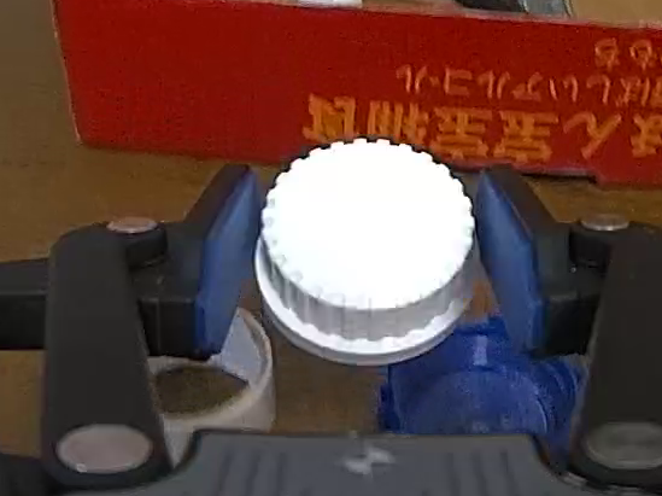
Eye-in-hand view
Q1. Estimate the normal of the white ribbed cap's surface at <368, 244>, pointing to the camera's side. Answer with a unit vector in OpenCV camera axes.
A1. [-0.05, -0.55, -0.84]

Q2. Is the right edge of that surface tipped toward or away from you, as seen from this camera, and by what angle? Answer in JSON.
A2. {"direction": "toward", "degrees": 1}

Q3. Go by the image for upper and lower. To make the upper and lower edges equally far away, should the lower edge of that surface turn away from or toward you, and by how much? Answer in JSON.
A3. {"turn": "away", "degrees": 33}

